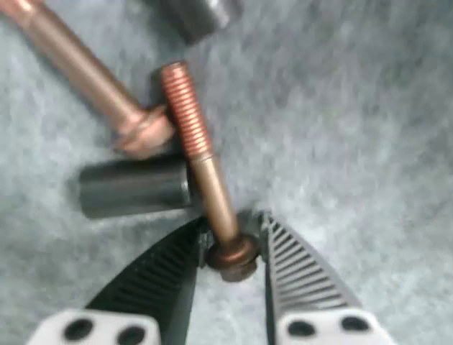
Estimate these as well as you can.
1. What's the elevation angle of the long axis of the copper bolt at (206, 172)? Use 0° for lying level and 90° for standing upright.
6°
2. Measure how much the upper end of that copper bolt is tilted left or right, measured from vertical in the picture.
left by 18°
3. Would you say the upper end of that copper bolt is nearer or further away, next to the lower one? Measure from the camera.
nearer
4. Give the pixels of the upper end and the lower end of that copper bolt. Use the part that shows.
(171, 63) and (240, 280)
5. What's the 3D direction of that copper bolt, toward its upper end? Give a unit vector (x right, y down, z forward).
[-0.26, -0.89, -0.38]
